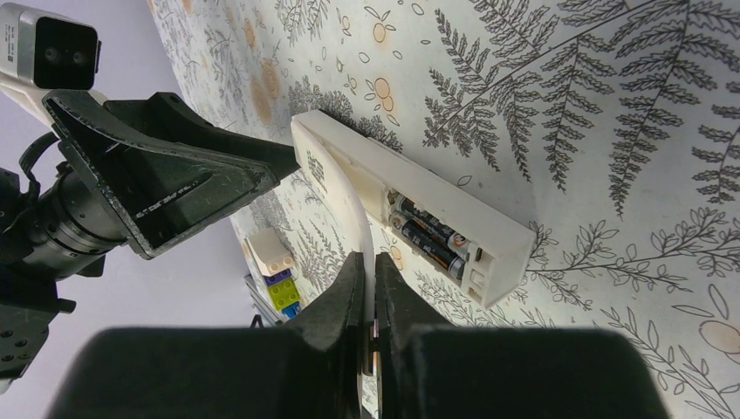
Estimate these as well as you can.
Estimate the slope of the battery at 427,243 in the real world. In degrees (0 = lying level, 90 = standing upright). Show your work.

Ends: right 465,273; left 391,214
Axis, left to right (right, down, forward): [0.58, 0.48, -0.66]
Up: [-0.81, 0.36, -0.47]
Result: 1°

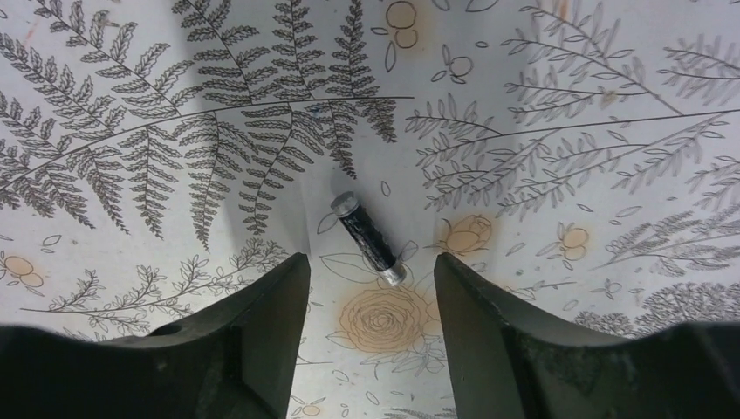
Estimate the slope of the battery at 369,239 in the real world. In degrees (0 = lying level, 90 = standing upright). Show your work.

Ends: upper 338,195; lower 399,283
Axis, lower to upper (right, down, forward): [-0.50, -0.76, -0.42]
Up: [0.02, 0.48, -0.88]
Result: 0°

